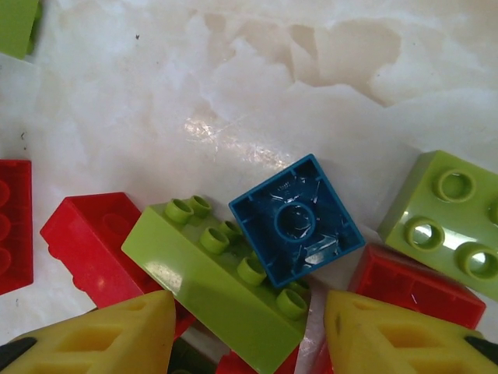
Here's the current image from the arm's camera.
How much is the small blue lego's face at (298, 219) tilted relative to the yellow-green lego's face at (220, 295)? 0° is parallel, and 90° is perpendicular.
3°
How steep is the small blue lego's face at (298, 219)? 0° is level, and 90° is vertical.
5°
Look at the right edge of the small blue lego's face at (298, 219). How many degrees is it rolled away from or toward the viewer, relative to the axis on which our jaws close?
toward by 11°
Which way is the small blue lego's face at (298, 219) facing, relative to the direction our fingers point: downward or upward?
up
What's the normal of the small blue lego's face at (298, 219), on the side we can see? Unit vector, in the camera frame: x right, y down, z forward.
(-0.19, 0.01, -0.98)
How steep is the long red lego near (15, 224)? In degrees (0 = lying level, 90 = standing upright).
0°
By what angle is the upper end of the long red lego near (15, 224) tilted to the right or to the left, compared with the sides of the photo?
left by 1°
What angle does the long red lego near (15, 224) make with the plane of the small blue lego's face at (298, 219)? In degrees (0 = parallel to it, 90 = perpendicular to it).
2°
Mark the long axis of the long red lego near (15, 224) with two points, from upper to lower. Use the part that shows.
(15, 160) and (16, 291)
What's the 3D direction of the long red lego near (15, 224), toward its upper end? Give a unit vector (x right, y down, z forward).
(0.03, -1.00, -0.04)
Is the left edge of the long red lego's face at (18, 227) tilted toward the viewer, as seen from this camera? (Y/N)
Y
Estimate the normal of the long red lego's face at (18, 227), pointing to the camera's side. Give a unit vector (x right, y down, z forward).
(0.94, 0.04, -0.35)
